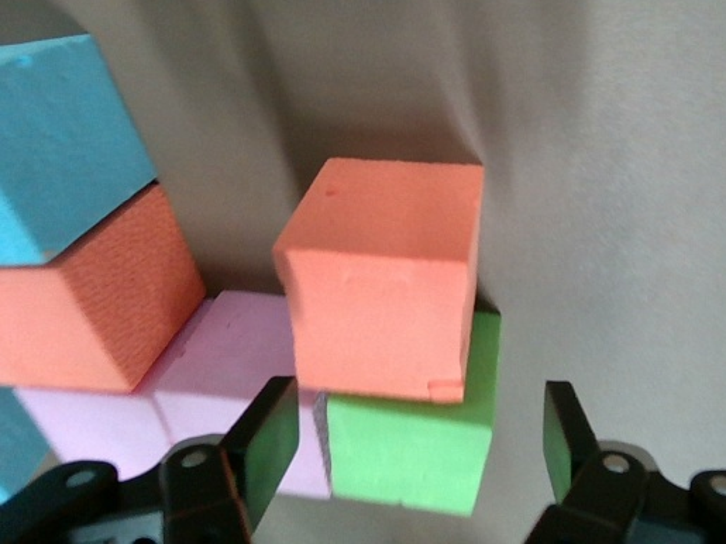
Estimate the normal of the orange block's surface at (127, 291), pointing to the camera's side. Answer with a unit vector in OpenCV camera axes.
[0.94, 0.02, -0.34]
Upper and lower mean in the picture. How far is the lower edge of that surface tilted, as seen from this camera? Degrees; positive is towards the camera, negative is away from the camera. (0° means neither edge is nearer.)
-4
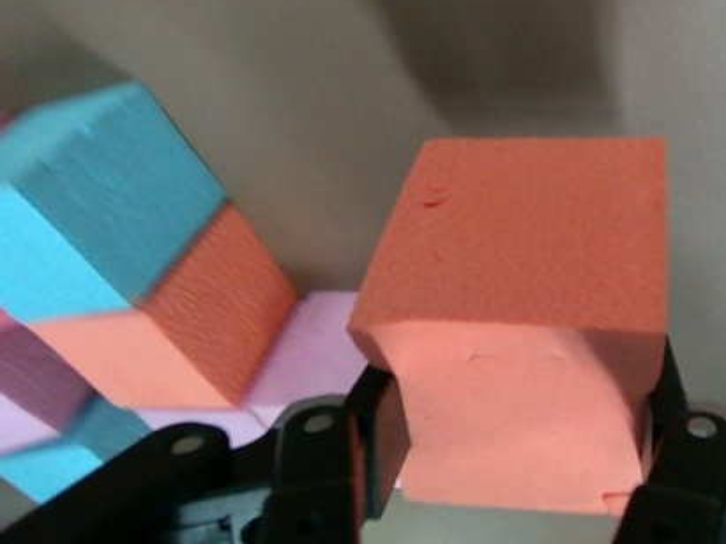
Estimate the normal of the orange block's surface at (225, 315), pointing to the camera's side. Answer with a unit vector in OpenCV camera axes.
[0.81, -0.04, -0.58]
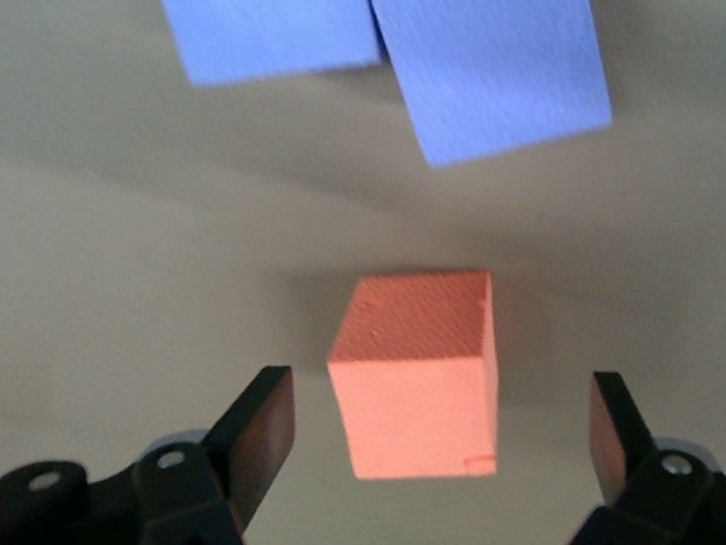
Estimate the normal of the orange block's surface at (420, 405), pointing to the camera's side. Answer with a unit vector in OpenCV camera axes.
[-0.21, 0.53, -0.83]
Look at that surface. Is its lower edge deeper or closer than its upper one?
deeper
